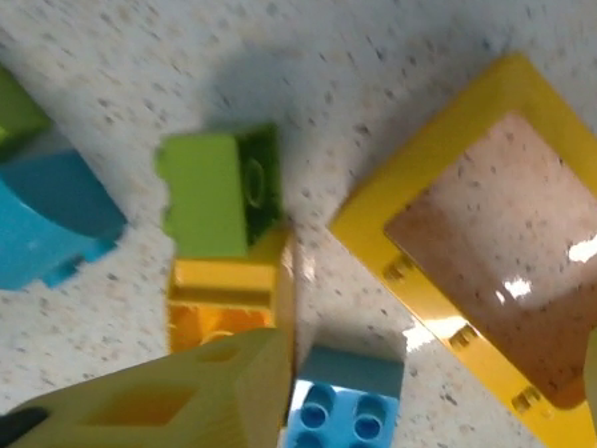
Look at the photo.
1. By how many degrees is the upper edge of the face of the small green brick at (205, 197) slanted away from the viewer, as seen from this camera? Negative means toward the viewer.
-17
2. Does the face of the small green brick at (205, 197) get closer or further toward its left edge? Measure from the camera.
Further.
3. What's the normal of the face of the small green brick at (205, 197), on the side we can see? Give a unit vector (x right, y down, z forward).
(-0.24, 0.31, -0.92)
